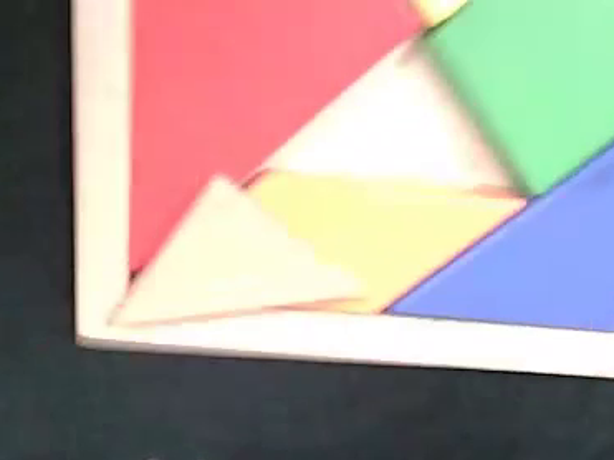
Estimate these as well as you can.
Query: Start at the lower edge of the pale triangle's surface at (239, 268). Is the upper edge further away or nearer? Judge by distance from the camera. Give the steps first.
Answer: Normal (right, down, forward): [0.13, 0.22, -0.97]
Result: Nearer
